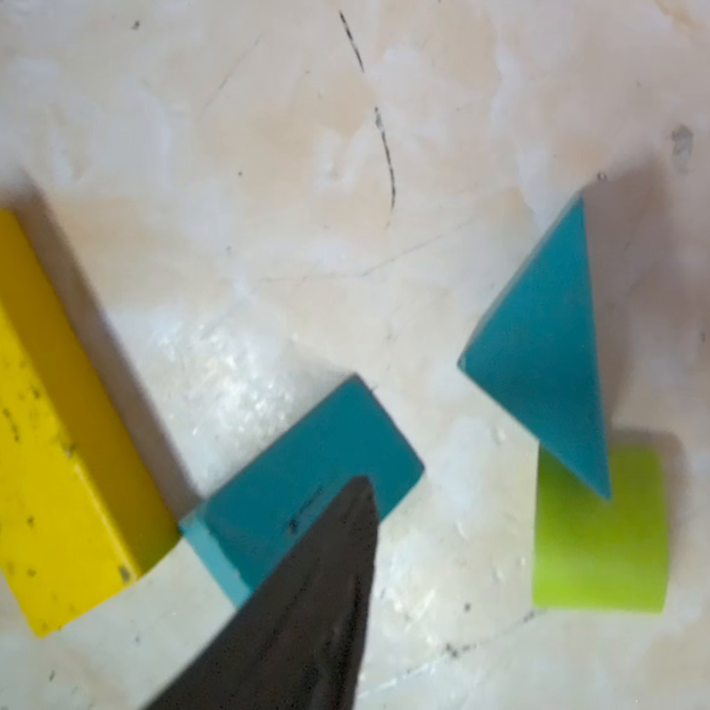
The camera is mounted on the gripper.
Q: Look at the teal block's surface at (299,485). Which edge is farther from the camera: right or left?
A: the right edge
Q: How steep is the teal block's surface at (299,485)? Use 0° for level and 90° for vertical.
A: 43 degrees
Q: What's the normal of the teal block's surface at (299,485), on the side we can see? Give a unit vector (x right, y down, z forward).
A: x=0.26, y=-0.21, z=-0.94
